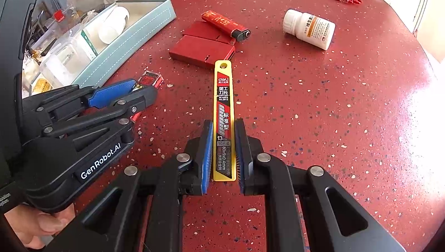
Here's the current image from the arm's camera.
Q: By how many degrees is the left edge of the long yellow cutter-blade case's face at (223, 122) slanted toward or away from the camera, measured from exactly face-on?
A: Away by 3°
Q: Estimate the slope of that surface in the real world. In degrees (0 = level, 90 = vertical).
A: 7°
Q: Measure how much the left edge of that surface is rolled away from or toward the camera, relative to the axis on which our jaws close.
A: Away by 3°
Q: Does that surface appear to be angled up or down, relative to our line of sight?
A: Up
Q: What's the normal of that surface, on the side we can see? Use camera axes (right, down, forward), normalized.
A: x=-0.05, y=-0.33, z=-0.94
